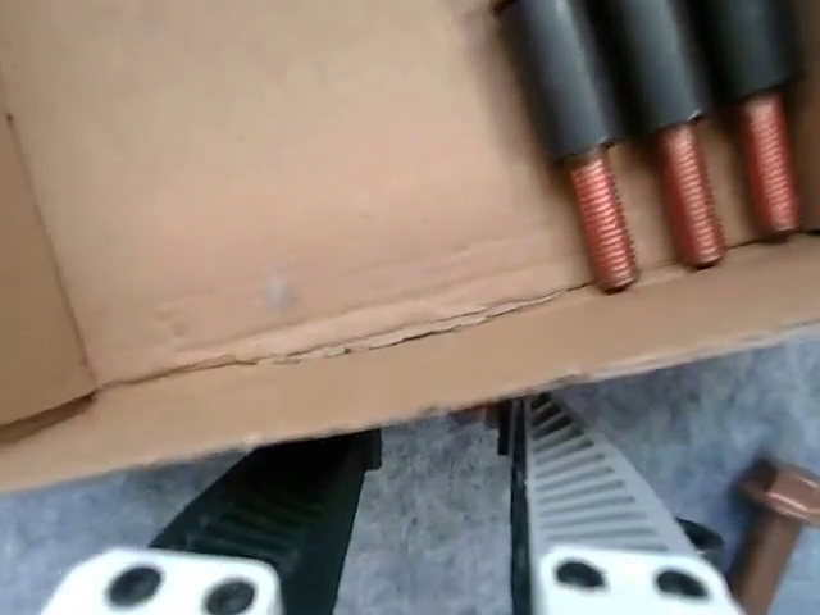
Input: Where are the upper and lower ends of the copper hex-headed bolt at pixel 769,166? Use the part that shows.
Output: 756,95 and 781,236
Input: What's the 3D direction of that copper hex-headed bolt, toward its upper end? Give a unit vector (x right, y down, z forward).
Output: (-0.25, -0.96, -0.12)
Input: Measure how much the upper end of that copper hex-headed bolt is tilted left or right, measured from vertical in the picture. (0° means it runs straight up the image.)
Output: left by 10 deg
